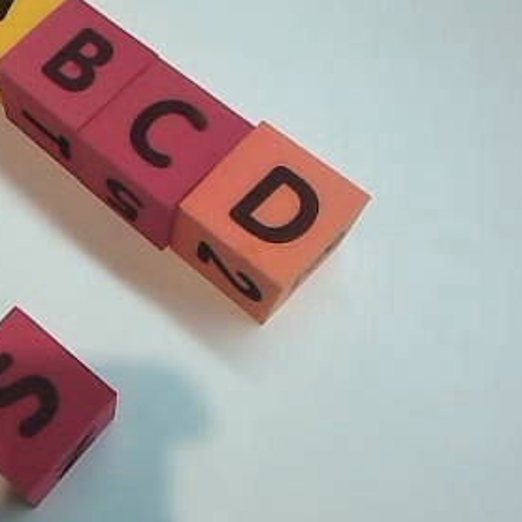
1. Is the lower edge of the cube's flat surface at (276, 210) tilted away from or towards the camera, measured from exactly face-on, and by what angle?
22° towards the camera.
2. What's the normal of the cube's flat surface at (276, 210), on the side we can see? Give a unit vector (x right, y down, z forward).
(0.15, -0.31, -0.94)
